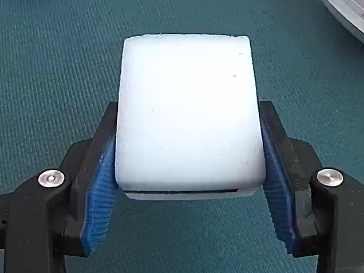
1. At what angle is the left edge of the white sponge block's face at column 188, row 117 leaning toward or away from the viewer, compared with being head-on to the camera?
toward by 5 deg
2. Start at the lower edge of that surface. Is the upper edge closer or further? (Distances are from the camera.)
further
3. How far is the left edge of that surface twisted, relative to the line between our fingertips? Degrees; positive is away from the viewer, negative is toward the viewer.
-5
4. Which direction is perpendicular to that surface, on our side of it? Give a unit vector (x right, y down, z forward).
(0.07, -0.32, -0.95)
